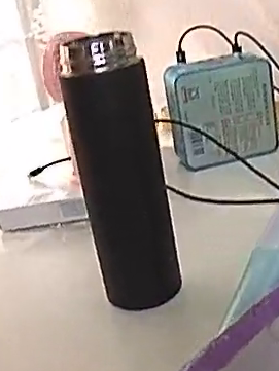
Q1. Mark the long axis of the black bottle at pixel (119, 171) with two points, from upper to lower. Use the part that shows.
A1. (92, 34) and (147, 309)

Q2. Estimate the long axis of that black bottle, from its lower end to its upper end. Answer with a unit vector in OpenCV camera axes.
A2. x=-0.17, y=-0.91, z=-0.38

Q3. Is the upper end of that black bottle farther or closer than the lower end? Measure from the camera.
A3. closer

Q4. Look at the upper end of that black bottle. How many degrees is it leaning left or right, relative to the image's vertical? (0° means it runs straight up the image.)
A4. 11° left

